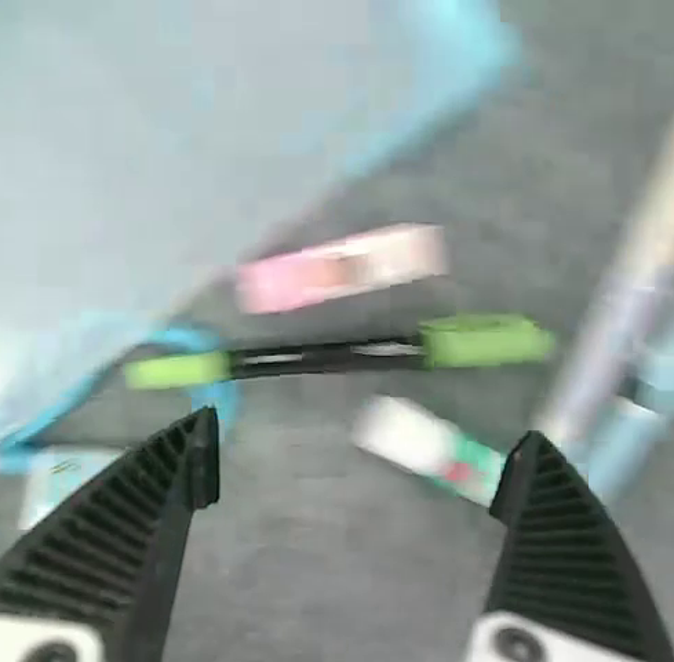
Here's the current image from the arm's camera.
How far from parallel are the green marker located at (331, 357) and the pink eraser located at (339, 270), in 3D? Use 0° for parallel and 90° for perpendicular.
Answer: 9 deg
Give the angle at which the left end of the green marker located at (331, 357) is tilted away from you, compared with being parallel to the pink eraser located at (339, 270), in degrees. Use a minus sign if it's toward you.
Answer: -1
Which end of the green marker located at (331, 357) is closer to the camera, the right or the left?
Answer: left
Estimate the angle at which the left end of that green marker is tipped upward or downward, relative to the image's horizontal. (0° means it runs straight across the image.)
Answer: down by 6 deg
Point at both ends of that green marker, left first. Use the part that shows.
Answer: (124, 377) and (553, 335)
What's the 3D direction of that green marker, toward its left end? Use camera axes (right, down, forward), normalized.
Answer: [-0.97, 0.09, -0.22]
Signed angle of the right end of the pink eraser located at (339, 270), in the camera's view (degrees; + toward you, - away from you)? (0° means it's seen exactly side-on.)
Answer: -14
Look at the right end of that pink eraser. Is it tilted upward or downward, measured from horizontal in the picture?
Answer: up
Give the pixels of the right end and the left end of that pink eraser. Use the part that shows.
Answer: (445, 244) and (238, 295)
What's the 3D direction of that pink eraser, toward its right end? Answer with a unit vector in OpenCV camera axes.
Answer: [0.95, -0.24, 0.20]
